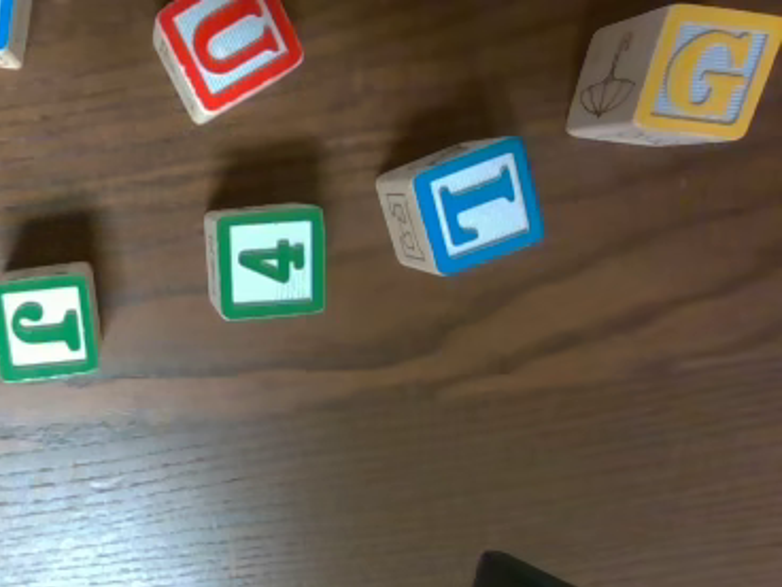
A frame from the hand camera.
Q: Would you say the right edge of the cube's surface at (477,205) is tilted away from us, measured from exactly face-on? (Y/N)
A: Y
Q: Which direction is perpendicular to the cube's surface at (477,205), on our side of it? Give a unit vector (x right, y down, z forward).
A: x=0.35, y=0.14, z=-0.93
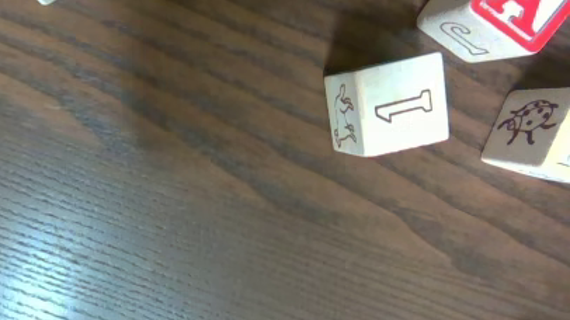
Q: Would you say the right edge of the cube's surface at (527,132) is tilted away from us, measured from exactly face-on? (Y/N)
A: N
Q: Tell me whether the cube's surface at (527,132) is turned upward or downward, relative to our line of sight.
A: up
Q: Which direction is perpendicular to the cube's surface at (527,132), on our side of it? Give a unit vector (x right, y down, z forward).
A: x=-0.91, y=-0.27, z=-0.32
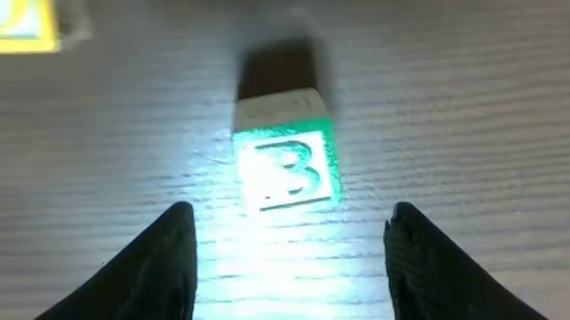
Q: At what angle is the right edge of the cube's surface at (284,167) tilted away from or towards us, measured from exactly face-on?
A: away by 3°
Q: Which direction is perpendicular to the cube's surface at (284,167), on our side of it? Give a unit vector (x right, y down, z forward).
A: x=0.04, y=0.32, z=-0.95
